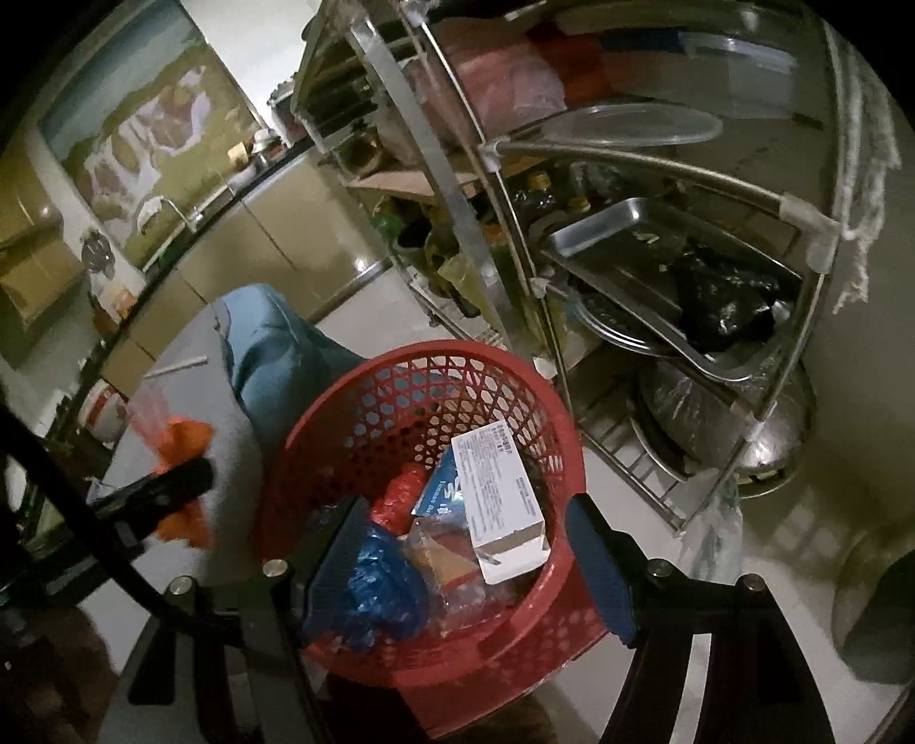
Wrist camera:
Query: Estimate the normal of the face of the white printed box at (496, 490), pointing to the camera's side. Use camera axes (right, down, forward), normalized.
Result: x=-0.41, y=-0.75, z=-0.51
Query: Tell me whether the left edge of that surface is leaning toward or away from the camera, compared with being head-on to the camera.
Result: away
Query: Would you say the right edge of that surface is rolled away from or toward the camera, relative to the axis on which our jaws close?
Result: toward
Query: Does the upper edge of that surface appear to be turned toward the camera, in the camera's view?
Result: no
